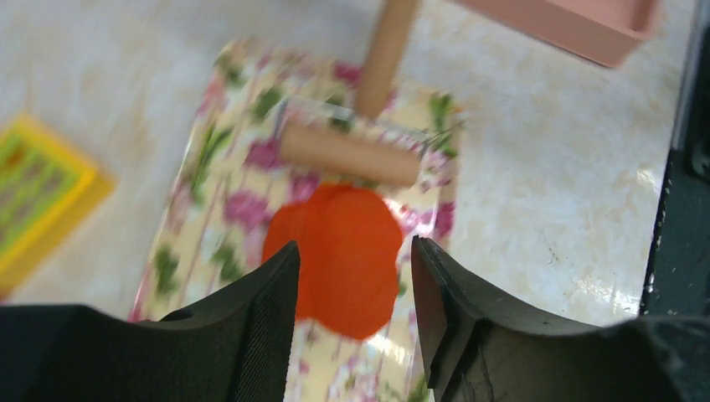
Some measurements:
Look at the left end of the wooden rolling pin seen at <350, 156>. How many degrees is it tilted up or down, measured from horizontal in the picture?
up by 13°
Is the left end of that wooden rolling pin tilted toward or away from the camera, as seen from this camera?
toward
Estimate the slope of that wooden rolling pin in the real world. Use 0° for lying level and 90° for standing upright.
6°
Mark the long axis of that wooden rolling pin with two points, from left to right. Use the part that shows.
<280, 139> and <419, 173>
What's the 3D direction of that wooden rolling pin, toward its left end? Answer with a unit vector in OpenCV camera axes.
x=-0.96, y=-0.20, z=-0.21
